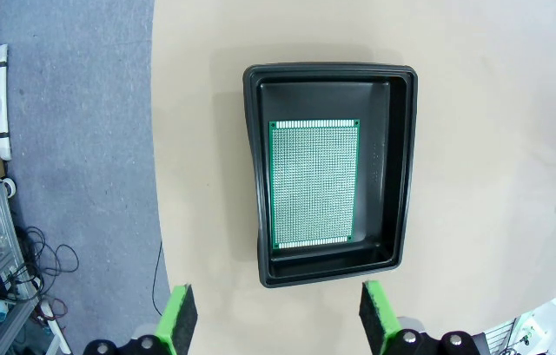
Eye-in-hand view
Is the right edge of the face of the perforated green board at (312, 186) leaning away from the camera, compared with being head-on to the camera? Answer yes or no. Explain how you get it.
Normal (right, down, forward): x=0.17, y=0.31, z=-0.94
Result: yes
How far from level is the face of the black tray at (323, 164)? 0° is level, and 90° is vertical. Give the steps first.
Normal (right, down, forward): x=0.14, y=0.32, z=-0.94
Up: x=0.15, y=0.29, z=-0.95
Result: 2°
